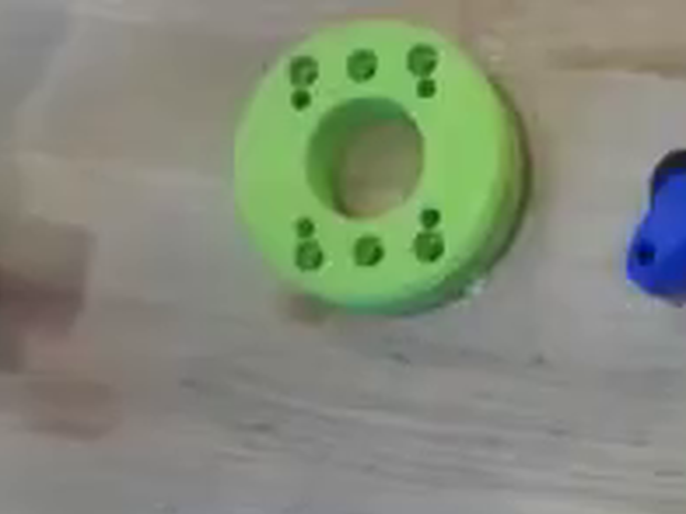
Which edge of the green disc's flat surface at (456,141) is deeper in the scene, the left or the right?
Left.
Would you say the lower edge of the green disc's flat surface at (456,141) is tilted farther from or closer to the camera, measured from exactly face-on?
Closer.
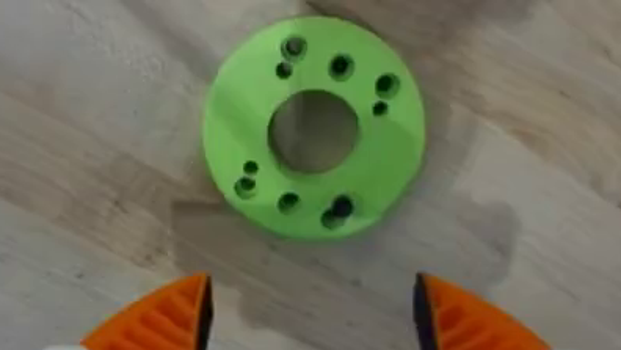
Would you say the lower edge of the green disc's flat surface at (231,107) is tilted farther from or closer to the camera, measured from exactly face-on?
Farther.
